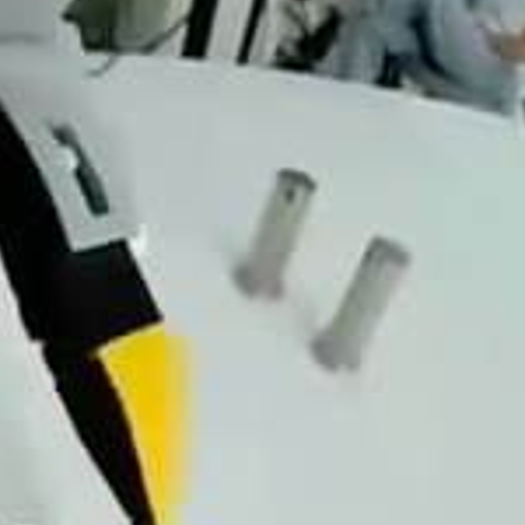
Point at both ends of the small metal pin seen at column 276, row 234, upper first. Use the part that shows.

column 300, row 172 and column 252, row 296

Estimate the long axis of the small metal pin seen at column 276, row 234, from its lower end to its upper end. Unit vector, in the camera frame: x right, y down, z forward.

[0.33, -0.79, -0.52]

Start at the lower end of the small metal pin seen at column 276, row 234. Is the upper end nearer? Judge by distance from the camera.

Yes.

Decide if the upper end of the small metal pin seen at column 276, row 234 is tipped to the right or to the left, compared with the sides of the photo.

To the right.

